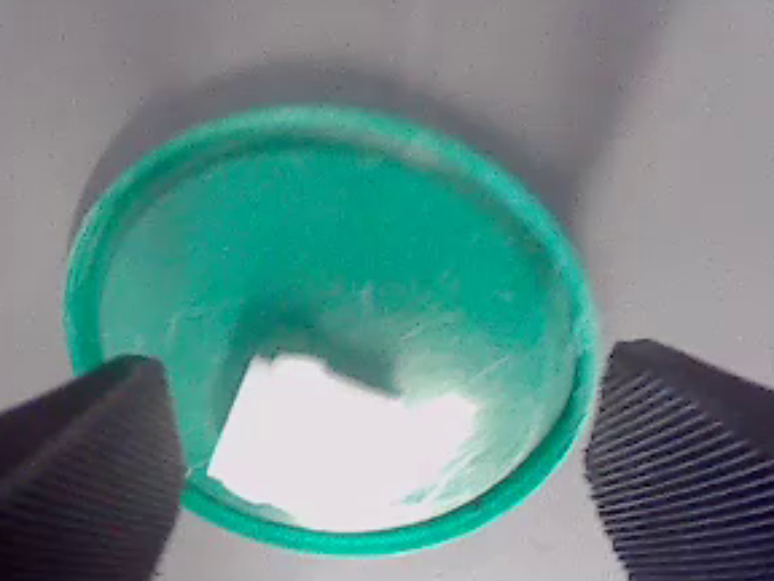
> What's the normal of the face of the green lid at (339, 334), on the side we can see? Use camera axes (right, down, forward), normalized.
x=-0.01, y=0.30, z=-0.95
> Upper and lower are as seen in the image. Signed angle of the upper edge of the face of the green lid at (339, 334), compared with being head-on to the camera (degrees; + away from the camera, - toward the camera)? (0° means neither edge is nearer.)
-21
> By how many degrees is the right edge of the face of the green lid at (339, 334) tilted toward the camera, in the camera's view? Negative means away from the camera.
5
